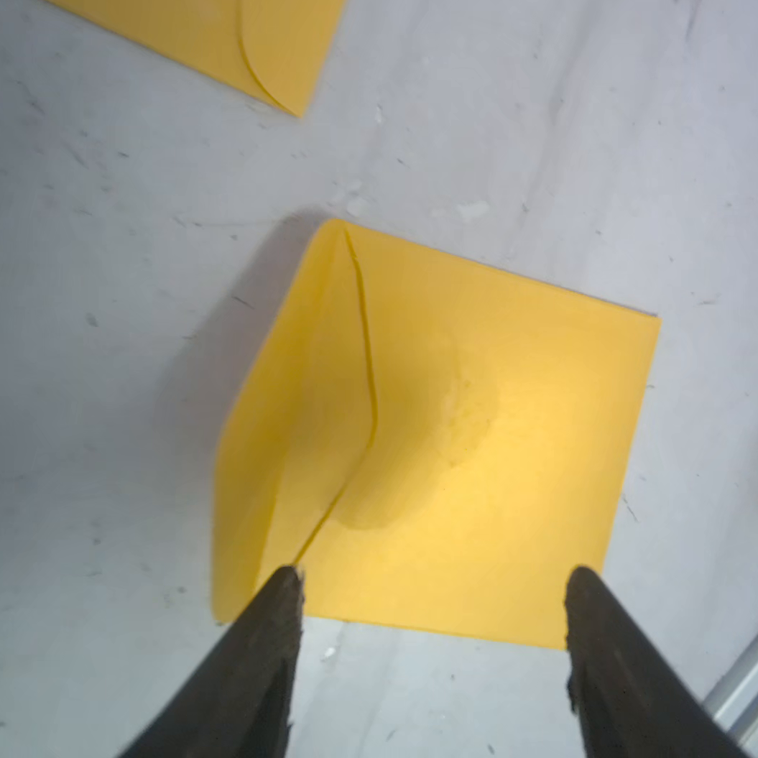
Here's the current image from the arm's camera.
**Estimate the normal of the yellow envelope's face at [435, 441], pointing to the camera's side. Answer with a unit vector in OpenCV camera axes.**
x=0.10, y=0.16, z=-0.98

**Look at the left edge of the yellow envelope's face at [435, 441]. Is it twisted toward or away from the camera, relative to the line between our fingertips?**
Toward the camera

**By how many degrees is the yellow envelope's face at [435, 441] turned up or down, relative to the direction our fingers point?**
Up by 24 degrees

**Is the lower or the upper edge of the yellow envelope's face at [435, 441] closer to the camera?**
The upper edge

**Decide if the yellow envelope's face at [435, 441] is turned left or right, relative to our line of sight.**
Right

